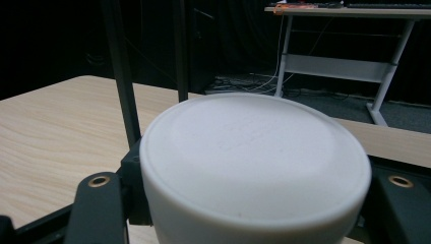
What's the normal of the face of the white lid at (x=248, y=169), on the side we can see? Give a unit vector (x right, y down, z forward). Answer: x=0.02, y=-0.81, z=-0.58
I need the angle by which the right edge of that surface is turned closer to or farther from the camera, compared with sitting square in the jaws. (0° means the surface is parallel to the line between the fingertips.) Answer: Farther from the camera by 1 degree
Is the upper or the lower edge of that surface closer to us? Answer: The lower edge
